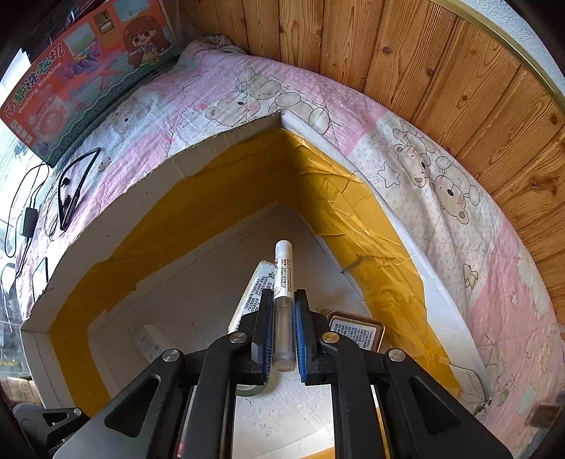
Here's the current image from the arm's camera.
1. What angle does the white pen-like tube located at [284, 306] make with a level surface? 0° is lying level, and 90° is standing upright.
28°
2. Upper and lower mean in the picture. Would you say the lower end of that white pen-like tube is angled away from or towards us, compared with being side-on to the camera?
towards
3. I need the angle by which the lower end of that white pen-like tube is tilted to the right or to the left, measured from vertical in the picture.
1° left
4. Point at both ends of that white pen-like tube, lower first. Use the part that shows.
[283, 371] and [284, 240]
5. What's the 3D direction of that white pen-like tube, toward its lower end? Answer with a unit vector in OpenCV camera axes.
x=-0.02, y=0.67, z=-0.75
